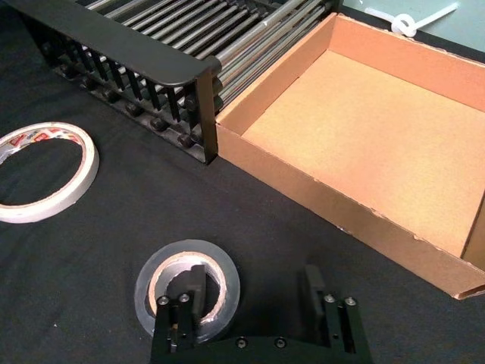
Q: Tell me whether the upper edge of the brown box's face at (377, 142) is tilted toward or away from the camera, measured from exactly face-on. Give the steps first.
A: Normal (right, down, forward): [0.00, -0.56, -0.83]
Result: away
